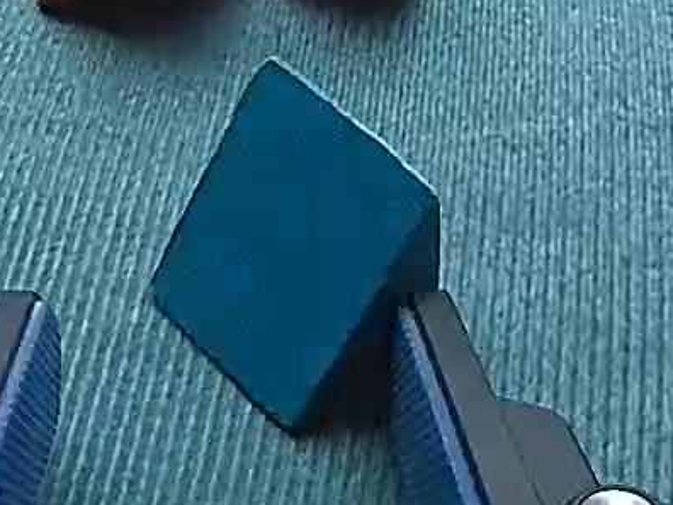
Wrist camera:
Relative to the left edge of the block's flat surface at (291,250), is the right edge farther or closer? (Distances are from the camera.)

Closer.

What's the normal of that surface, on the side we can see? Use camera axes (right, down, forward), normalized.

[-0.57, 0.10, -0.82]

